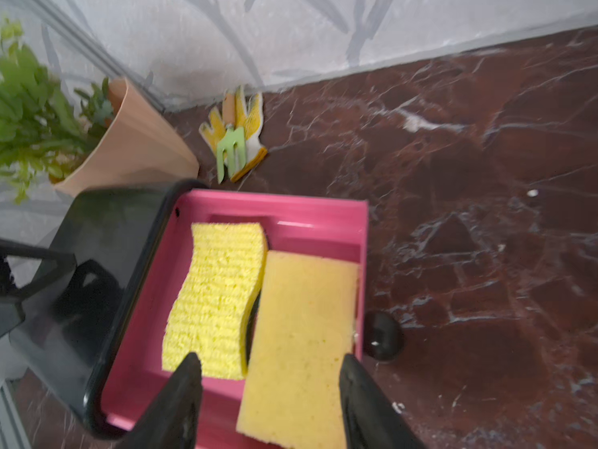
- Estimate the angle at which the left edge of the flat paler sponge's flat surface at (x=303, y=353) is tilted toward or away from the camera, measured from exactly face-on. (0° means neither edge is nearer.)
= 7 degrees away.
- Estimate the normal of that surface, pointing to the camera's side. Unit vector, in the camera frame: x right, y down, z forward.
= (-0.14, -0.35, -0.93)
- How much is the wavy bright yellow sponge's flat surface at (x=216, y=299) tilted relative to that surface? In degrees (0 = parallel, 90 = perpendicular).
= 1 degree.
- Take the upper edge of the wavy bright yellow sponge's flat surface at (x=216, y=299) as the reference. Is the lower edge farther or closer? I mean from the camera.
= Closer.
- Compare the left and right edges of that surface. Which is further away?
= Left.
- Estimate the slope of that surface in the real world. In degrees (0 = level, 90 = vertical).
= 18 degrees.
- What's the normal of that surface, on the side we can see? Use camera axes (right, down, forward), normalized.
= (-0.13, -0.37, -0.92)
